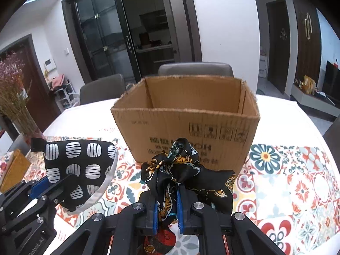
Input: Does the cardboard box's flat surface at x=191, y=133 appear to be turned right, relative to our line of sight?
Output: no
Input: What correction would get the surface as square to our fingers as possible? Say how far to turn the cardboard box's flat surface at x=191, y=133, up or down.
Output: turn it up by 34°
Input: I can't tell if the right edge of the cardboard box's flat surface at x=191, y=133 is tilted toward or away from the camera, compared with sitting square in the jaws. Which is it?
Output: toward
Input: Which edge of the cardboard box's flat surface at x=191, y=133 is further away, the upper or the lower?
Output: lower
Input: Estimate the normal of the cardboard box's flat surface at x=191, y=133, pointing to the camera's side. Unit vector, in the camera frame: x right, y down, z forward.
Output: (-0.31, 0.63, -0.71)
